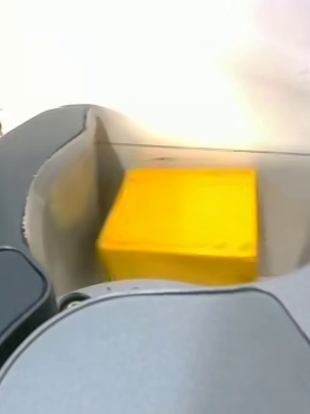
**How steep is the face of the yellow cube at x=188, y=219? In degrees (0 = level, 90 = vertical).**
85 deg

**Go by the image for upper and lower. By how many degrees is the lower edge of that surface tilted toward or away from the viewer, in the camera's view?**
toward by 46 deg

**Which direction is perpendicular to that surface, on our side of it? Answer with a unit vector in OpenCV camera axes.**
x=-0.09, y=-0.73, z=-0.68

